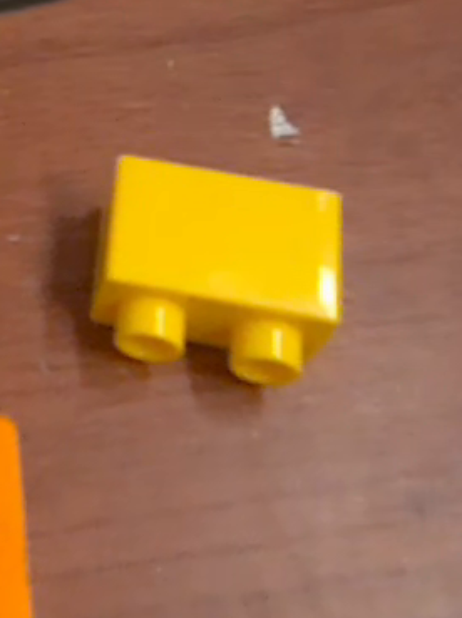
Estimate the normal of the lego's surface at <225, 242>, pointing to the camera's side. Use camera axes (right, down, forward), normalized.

[0.24, -0.35, -0.91]

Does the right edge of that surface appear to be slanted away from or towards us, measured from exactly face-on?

Away from us.

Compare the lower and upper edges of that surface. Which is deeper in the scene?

The upper edge.

